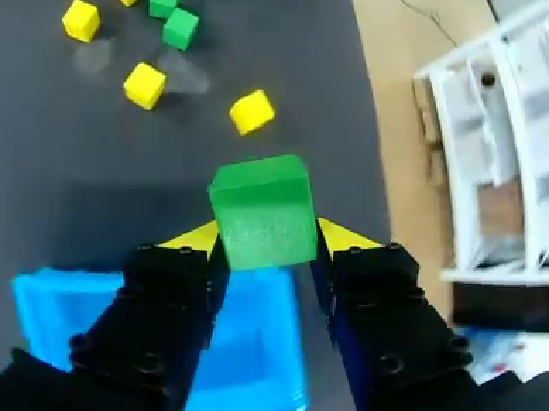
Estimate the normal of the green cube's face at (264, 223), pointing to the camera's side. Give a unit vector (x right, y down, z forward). (0.02, 0.32, -0.95)
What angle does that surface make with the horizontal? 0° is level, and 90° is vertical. 26°
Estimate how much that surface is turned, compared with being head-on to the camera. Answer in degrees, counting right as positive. 0
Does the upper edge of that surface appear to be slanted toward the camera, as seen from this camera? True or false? True
